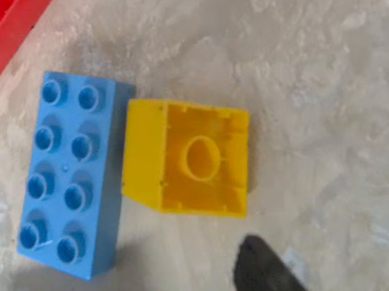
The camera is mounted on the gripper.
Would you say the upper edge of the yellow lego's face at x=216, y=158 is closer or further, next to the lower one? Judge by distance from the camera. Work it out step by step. Normal (right, down, forward): [0.40, 0.13, -0.91]
Result: Closer.
